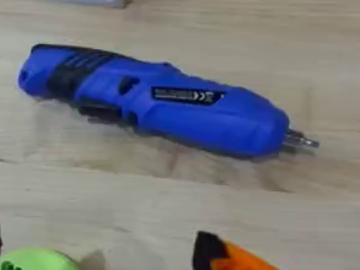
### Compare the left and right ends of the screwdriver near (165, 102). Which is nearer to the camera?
The right end.

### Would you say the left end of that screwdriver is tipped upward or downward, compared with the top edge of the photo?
Upward.

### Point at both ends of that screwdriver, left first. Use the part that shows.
(22, 58) and (317, 148)

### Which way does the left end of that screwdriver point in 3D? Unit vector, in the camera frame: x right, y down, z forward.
[-0.93, -0.32, 0.15]

